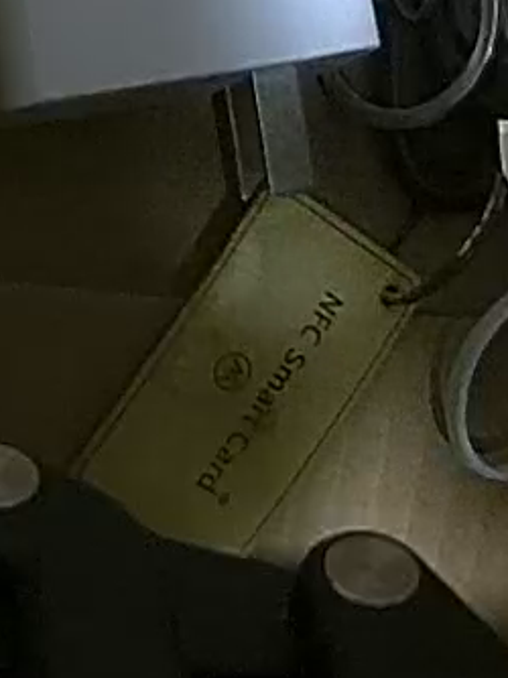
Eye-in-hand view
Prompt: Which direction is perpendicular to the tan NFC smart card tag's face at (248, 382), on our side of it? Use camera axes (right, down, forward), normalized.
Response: (0.32, 0.11, -0.94)

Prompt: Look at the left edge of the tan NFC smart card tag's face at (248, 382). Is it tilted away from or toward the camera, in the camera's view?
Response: toward

